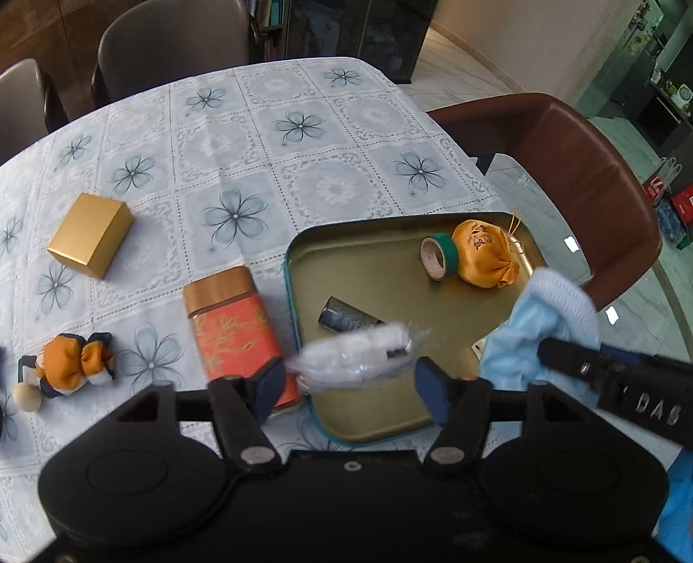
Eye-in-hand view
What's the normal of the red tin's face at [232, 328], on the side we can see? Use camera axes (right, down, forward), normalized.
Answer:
(0.14, -0.43, -0.89)
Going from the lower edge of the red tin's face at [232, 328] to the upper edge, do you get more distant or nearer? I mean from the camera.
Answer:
More distant
